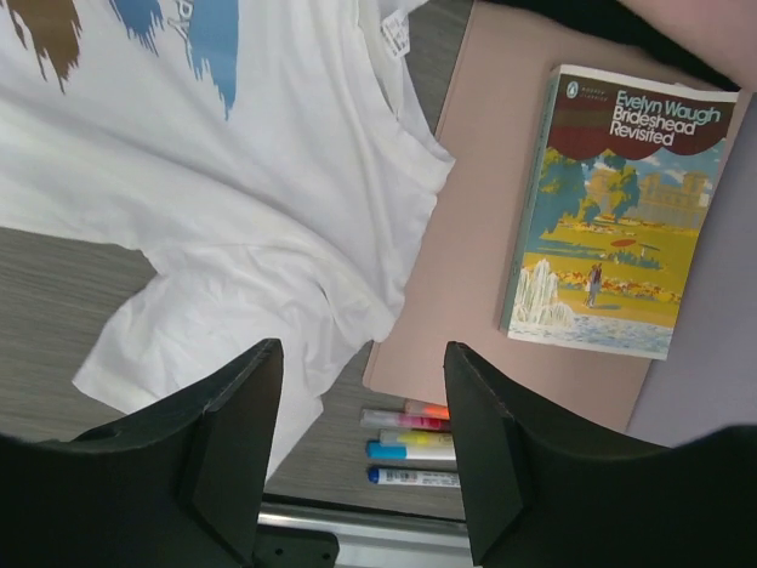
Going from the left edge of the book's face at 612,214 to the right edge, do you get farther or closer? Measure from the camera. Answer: farther
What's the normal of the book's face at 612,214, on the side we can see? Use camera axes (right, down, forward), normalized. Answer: (0.08, 0.14, -0.99)
